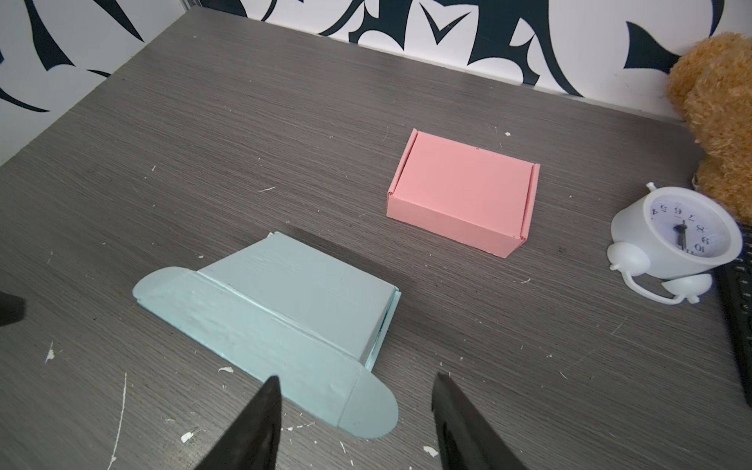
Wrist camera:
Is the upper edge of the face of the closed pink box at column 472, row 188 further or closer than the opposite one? Further
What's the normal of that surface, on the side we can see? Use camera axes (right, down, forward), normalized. x=-0.03, y=-0.46, z=-0.89
